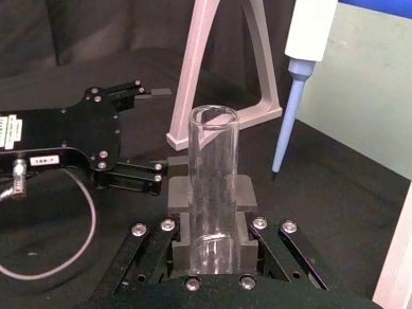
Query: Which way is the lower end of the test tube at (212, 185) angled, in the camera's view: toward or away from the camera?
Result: away from the camera
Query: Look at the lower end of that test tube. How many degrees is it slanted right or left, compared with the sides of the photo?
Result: right by 1 deg
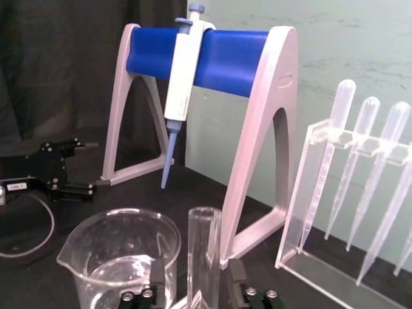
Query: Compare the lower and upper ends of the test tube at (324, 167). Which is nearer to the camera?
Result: the upper end
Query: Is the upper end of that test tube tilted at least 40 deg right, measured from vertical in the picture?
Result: no
